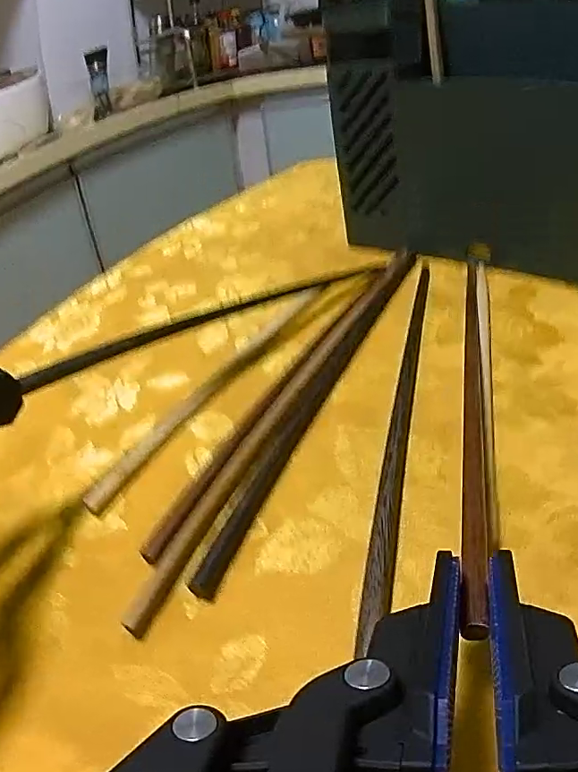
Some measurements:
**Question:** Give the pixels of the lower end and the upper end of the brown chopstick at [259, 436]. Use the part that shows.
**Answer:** [128, 630] and [409, 253]

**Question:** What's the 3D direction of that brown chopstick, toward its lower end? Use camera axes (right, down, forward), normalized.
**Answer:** (-0.47, 0.58, -0.66)

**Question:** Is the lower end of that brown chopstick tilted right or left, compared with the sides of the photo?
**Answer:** left

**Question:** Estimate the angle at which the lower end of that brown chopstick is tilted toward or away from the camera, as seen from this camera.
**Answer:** toward the camera by 44 deg

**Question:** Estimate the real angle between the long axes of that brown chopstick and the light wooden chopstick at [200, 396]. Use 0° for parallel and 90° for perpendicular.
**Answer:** 8 deg

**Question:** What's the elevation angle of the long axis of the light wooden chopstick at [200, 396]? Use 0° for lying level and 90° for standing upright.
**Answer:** 1 deg

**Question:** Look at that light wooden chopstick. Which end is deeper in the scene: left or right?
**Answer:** the right end

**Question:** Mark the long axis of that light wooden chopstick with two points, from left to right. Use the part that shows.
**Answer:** [88, 510] and [321, 290]

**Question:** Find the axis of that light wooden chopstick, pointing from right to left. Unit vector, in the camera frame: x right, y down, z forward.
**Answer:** (-0.58, 0.57, -0.58)

